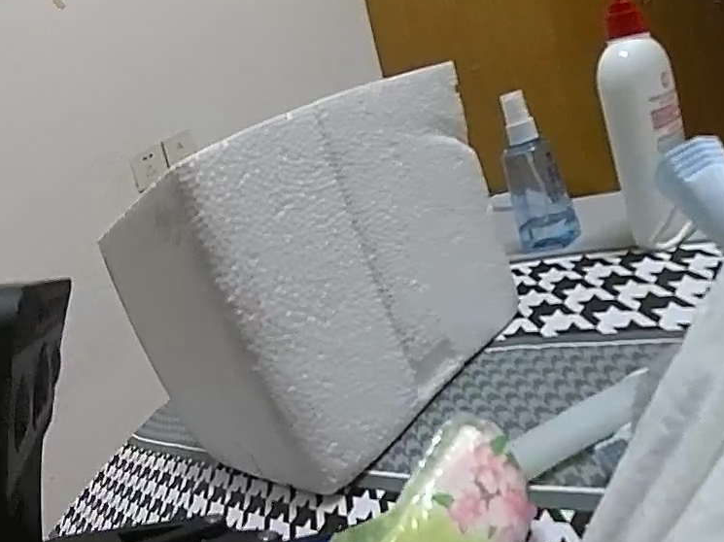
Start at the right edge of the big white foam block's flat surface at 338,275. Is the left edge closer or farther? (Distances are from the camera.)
closer
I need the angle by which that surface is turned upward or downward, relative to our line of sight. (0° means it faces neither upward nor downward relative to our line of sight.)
5° up
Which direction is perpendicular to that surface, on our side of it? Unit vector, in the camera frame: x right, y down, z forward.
x=0.61, y=-0.08, z=-0.79
